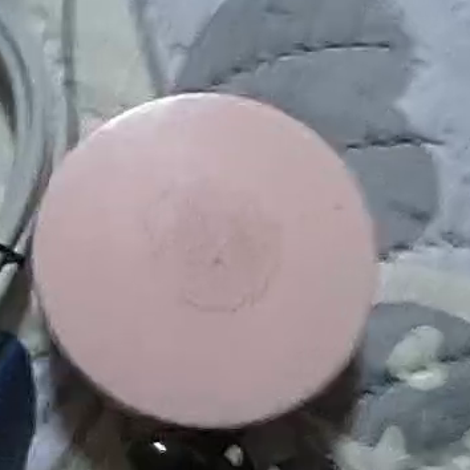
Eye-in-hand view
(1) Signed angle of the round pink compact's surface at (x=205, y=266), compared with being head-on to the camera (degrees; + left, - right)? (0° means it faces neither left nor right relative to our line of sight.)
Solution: -10
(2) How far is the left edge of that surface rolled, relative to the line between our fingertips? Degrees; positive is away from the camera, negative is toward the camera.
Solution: -12
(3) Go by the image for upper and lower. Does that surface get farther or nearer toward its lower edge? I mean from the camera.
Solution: nearer
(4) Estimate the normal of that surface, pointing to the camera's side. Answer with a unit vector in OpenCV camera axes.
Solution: x=0.20, y=-0.27, z=-0.94
